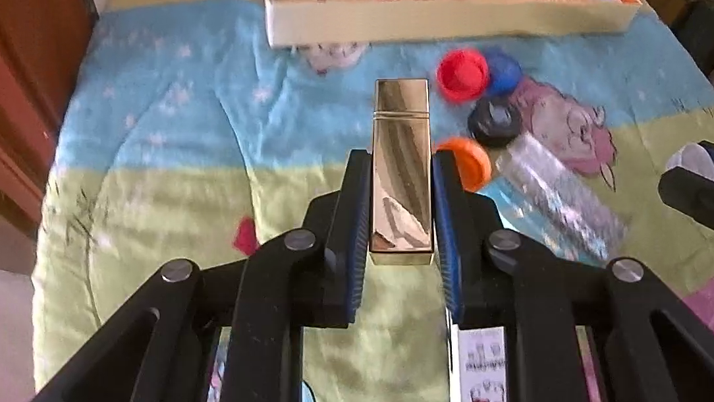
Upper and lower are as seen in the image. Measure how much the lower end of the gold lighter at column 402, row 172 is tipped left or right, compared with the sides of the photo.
0 degrees.

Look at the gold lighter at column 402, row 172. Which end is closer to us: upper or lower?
Lower.

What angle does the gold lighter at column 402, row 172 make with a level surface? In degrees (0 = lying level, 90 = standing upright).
5 degrees.

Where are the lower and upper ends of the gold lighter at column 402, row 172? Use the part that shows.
column 402, row 264 and column 402, row 79

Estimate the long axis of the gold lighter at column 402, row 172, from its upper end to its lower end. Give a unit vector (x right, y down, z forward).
[-0.05, 0.94, -0.33]

